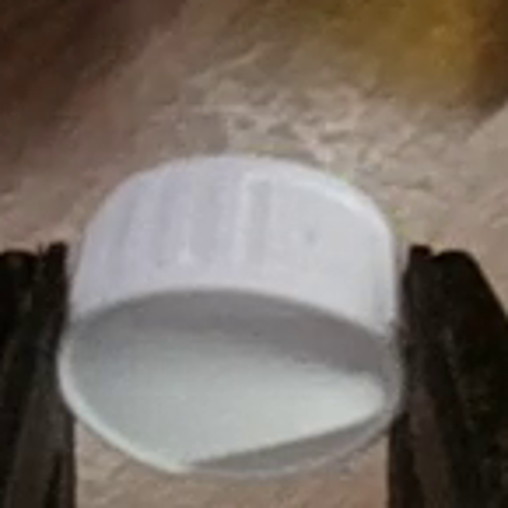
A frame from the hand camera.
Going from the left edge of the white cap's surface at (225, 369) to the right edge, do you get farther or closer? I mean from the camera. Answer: closer
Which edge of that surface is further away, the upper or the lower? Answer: lower
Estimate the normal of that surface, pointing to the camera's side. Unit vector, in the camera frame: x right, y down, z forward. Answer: (-0.08, 0.69, -0.72)
